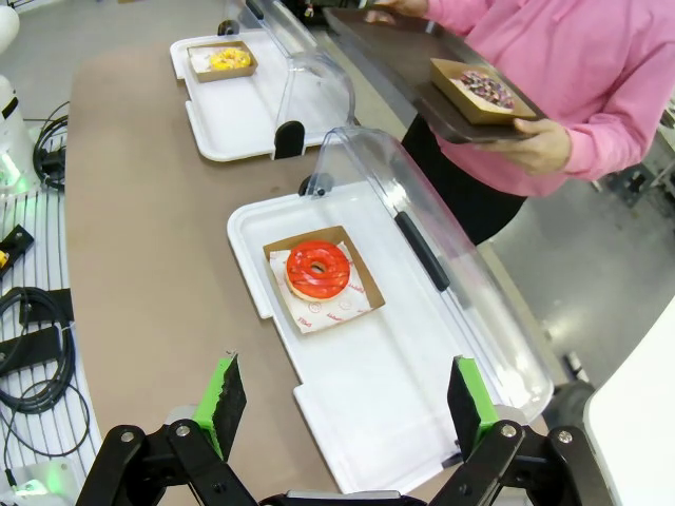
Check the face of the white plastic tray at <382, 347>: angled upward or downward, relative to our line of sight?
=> upward
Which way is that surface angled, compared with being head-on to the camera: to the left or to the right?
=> to the right
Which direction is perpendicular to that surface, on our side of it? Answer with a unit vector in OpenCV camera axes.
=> (0.25, -0.52, -0.81)
